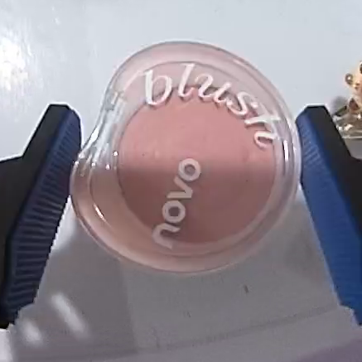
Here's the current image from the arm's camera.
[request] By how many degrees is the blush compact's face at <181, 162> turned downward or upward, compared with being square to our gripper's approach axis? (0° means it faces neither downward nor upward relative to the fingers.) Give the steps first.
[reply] Normal (right, down, forward): x=0.16, y=0.04, z=-0.99
Fingers: x=0.00, y=-0.62, z=0.79
Result: upward by 36 degrees
